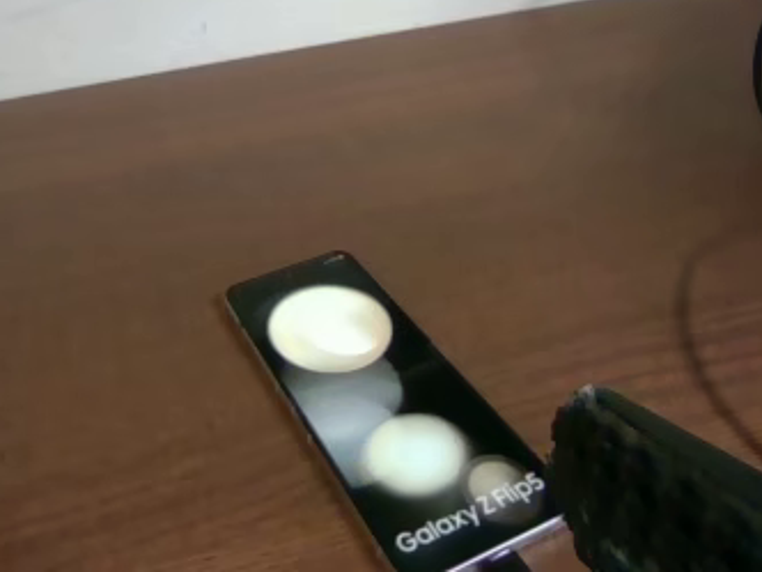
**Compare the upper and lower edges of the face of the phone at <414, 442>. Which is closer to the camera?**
Lower

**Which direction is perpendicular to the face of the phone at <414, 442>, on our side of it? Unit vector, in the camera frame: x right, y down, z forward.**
[0.03, -0.73, -0.68]

